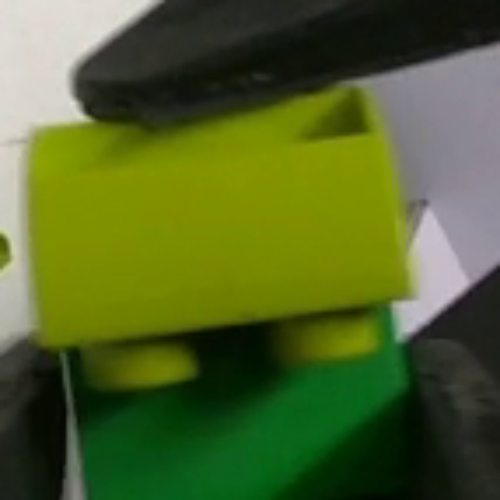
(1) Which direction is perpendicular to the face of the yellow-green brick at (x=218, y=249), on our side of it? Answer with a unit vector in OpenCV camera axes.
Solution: x=-0.06, y=-0.12, z=-0.99
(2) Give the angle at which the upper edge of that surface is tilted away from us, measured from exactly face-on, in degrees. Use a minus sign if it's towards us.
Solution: 7
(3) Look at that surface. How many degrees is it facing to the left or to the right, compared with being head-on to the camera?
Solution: to the left by 5 deg
